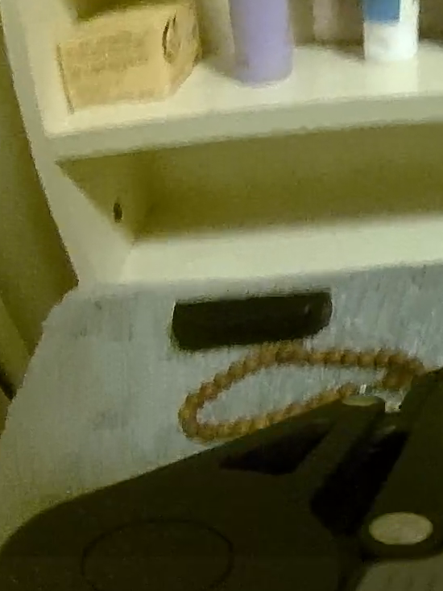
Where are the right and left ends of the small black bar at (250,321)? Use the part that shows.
(334,313) and (168,328)
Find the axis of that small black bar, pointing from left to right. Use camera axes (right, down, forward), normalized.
x=0.98, y=-0.10, z=-0.20
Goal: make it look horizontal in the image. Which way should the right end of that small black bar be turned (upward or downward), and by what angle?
Turn it down by 5 degrees
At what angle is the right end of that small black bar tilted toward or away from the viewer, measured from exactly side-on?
Toward by 9 degrees
